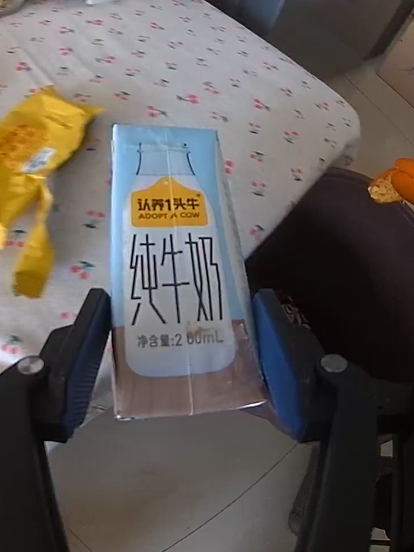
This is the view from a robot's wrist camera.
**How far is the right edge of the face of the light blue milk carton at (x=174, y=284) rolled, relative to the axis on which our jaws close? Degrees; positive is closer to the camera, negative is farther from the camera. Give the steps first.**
Normal (right, down, forward): (0.21, -0.39, -0.90)
Line between the fingertips: (1.00, 0.00, 0.09)
Result: -8

